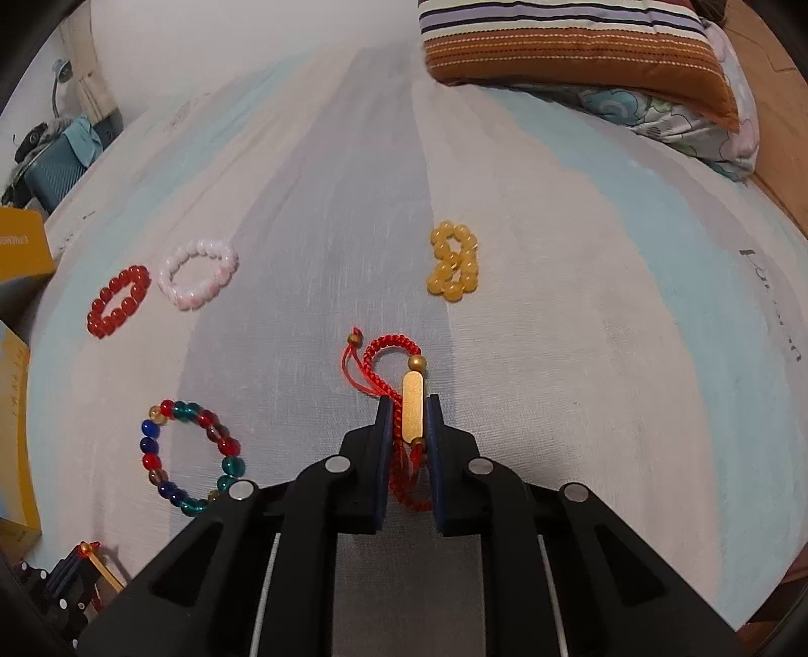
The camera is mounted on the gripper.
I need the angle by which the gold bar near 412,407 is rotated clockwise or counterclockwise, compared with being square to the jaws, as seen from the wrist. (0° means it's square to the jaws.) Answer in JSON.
{"direction": "clockwise", "degrees": 3}
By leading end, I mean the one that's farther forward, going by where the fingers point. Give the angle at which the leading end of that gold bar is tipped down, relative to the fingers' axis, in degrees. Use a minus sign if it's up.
-46
